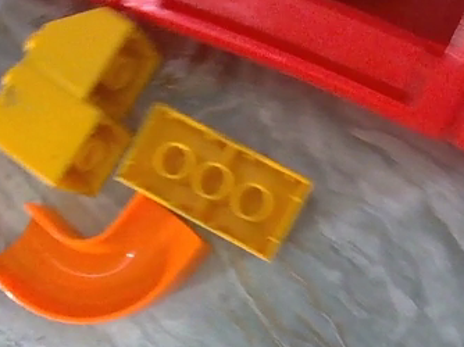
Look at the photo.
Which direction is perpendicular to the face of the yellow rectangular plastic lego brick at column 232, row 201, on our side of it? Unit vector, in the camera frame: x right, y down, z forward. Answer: x=-0.17, y=-0.22, z=-0.96
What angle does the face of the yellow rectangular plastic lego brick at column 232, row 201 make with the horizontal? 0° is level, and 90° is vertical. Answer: 3°
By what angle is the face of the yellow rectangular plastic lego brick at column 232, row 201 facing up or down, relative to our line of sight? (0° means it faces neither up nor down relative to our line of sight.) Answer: 10° up
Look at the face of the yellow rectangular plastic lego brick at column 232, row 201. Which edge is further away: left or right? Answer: left
